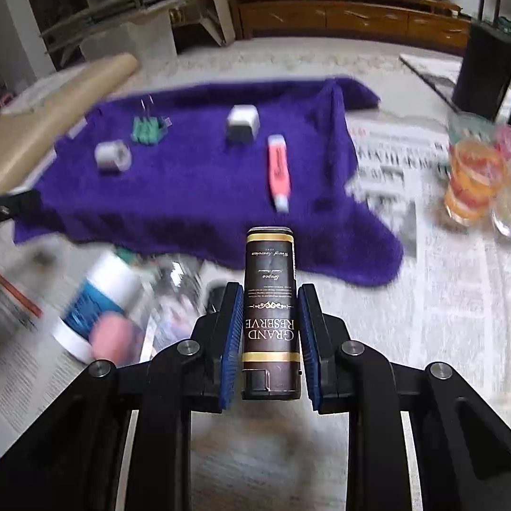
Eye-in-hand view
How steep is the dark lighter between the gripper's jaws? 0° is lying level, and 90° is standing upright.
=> 3°.
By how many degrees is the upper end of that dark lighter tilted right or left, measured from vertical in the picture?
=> 1° left.
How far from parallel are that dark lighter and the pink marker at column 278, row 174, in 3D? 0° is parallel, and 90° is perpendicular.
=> 2°.
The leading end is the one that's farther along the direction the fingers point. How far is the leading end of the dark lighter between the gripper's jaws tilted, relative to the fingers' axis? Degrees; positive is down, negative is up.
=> -39
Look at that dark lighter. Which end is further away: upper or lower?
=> Upper.
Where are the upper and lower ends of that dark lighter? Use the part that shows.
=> column 268, row 226 and column 270, row 400
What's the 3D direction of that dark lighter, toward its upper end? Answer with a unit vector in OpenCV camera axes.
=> [0.01, -0.88, 0.48]
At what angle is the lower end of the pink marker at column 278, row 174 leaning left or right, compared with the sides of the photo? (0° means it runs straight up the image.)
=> 4° right.
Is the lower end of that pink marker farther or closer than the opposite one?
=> Closer.
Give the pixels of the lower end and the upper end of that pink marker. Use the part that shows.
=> column 281, row 213 and column 275, row 135
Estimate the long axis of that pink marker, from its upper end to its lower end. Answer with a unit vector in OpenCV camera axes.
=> [0.00, 0.86, -0.50]
